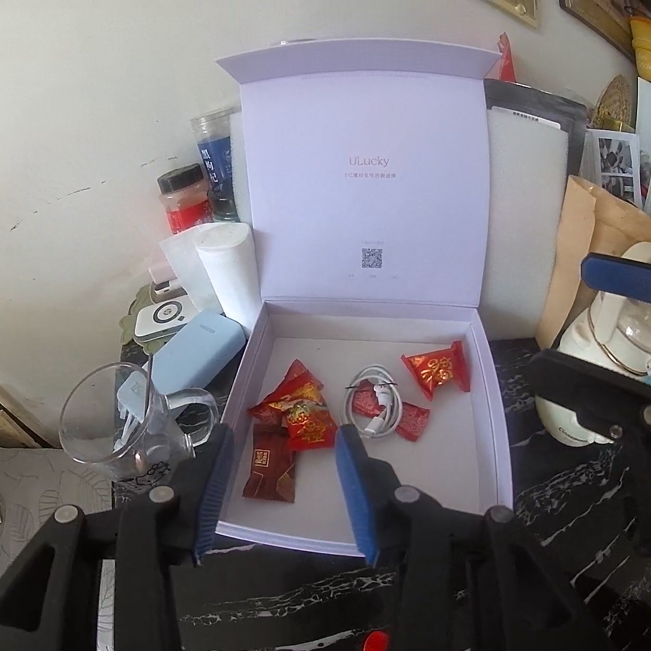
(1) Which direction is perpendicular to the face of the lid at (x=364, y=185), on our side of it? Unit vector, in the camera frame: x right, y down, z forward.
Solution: (-0.13, 0.43, -0.89)
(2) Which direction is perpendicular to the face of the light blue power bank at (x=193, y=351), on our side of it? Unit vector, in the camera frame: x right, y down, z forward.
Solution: (-0.05, -0.69, -0.72)
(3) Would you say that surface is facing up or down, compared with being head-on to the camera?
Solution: Up.
